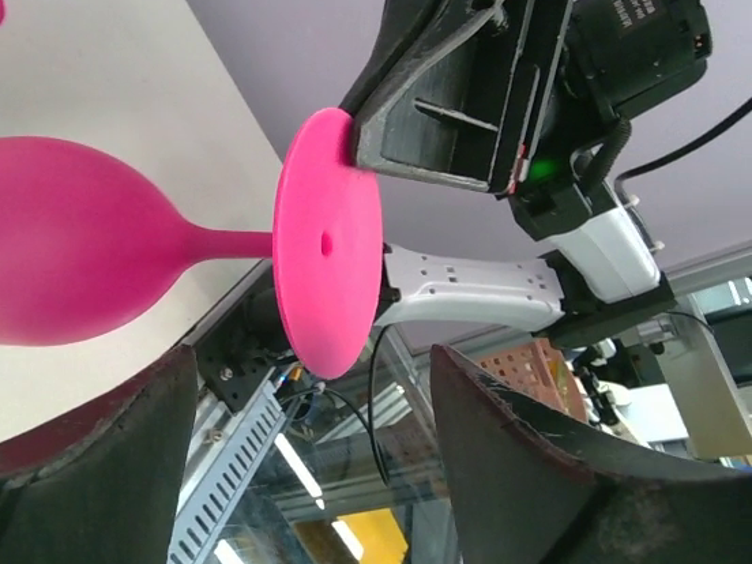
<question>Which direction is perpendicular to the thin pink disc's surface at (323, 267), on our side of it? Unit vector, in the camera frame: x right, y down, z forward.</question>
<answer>x=0.95, y=0.01, z=-0.32</answer>
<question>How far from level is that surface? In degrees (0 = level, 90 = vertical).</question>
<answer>23 degrees</answer>
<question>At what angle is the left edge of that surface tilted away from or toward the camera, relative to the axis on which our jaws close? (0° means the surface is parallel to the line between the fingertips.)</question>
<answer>65 degrees toward</answer>
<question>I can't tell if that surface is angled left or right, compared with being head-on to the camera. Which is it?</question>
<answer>right</answer>
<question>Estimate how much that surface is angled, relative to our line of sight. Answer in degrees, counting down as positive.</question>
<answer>0</answer>
